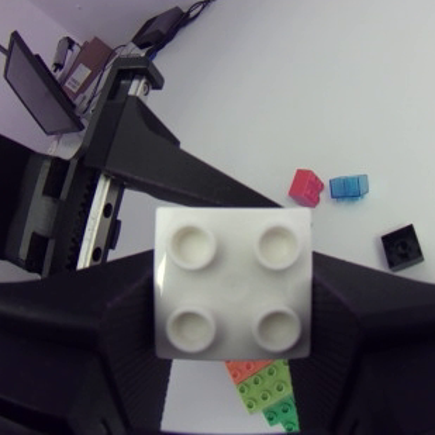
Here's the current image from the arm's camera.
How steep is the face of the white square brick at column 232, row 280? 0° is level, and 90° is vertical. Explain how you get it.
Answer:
Normal (right, down, forward): [-0.02, -0.01, -1.00]
Up: [-0.64, -0.37, -0.67]
Result: 47 deg
